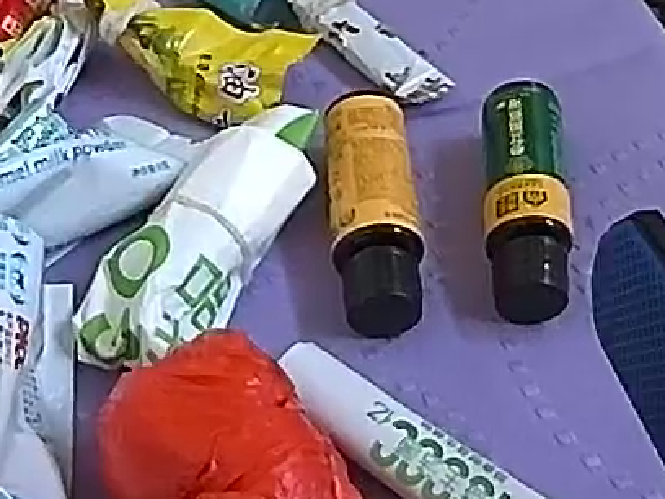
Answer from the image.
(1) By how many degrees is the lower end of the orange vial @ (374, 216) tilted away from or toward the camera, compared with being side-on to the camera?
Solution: Toward the camera by 34 degrees.
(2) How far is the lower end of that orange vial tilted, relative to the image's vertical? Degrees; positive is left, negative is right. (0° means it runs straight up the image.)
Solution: -6
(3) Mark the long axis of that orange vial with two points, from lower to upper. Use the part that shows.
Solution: (385, 339) and (361, 93)
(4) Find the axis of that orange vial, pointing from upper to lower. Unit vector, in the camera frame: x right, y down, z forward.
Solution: (0.06, 0.85, -0.53)
